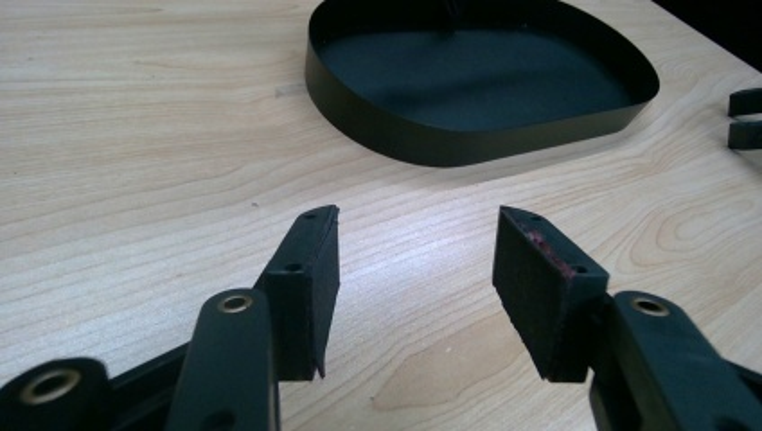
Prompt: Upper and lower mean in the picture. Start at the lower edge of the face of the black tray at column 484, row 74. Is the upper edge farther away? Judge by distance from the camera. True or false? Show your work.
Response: Normal (right, down, forward): [0.24, -0.57, -0.78]
Result: True.

